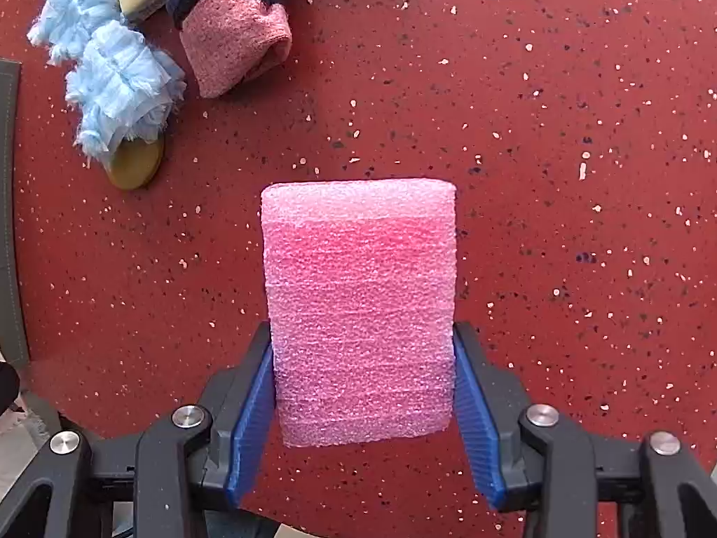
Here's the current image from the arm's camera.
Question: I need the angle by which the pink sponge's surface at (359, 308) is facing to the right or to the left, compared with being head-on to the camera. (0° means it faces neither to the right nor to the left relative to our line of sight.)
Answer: 5 degrees to the right

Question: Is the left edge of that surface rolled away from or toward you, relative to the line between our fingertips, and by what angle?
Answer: 5 degrees toward me

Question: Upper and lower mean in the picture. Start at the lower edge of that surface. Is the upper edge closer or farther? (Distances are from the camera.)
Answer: closer

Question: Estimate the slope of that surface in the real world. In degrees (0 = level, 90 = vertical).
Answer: 22 degrees

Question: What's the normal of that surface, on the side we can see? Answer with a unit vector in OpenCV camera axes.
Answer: [0.08, 0.14, -0.99]

